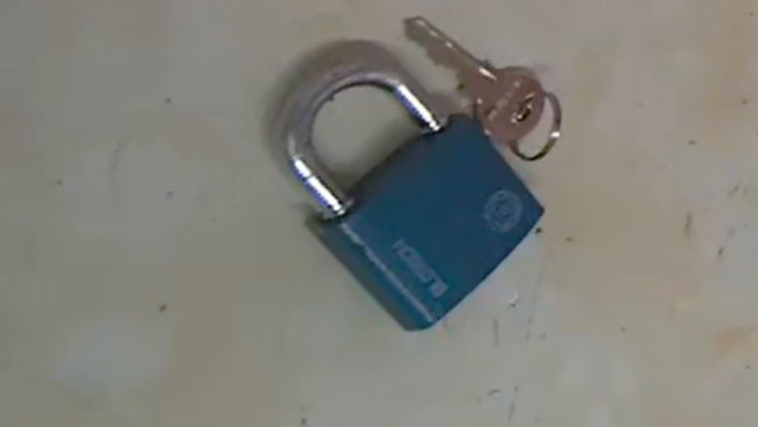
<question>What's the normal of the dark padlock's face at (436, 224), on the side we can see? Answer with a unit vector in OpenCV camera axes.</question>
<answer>x=0.52, y=-0.02, z=-0.85</answer>
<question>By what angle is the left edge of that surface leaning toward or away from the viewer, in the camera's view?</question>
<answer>33 degrees toward</answer>
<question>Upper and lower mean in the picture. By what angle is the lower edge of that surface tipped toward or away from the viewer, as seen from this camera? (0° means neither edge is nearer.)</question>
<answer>1 degree toward</answer>
